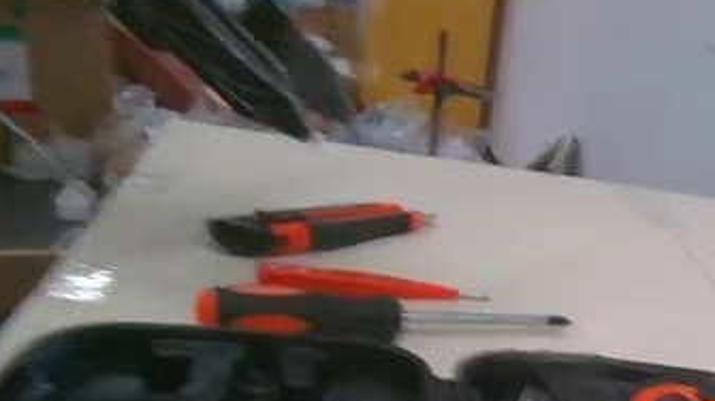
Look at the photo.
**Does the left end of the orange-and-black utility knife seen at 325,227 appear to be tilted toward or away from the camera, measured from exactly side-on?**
Toward the camera.

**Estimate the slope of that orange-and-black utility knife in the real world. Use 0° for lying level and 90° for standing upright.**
5°.

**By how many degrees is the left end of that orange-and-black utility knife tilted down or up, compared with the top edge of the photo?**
7° down.

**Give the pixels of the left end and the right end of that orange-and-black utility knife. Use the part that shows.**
211,241 and 432,215

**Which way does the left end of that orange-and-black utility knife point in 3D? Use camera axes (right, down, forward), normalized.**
x=-0.80, y=0.10, z=-0.59

